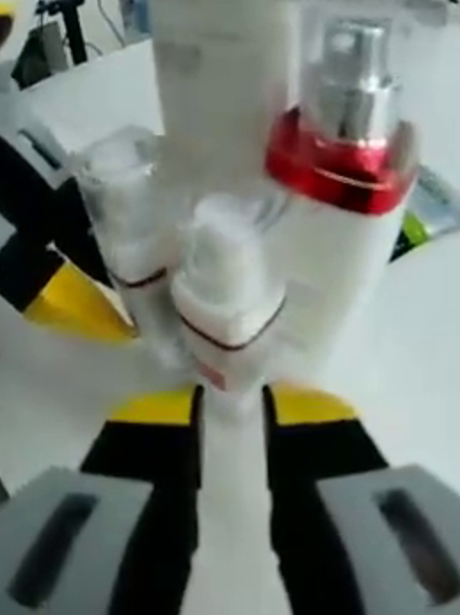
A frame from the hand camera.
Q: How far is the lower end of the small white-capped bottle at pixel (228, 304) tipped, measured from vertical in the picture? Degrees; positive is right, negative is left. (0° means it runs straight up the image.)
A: 4
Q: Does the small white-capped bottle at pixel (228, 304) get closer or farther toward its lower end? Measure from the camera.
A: Farther.
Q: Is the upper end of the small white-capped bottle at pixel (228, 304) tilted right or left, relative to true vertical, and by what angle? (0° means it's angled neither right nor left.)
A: 2° right.
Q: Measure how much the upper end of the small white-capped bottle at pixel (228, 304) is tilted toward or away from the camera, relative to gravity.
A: 9° away from the camera.
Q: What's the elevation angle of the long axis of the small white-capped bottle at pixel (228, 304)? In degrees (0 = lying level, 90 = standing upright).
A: 81°.
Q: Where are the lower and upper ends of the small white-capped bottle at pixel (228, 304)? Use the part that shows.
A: (236, 413) and (220, 194)
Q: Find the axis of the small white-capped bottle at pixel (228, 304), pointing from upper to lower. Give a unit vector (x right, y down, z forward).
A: [0.05, 0.68, 0.73]
